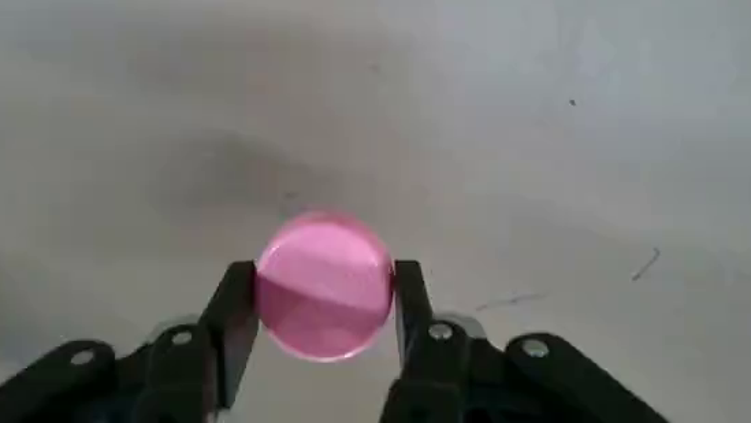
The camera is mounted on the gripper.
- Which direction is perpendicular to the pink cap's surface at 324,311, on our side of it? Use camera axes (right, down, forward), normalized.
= x=-0.02, y=0.24, z=-0.97
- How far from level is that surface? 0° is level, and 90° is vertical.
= 4°
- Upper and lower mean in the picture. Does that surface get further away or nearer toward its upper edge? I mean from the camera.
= nearer
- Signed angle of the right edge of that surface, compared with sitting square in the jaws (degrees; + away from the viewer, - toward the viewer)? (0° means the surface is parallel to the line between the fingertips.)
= -3
